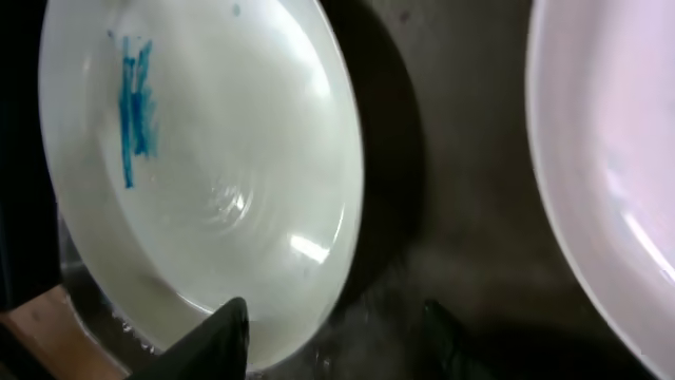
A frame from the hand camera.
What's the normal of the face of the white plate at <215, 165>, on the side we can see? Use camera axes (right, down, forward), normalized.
[-0.48, 0.18, -0.86]
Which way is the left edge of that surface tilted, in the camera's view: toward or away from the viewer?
away from the viewer
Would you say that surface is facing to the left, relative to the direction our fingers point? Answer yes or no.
yes
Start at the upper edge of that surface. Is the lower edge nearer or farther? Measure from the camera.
farther
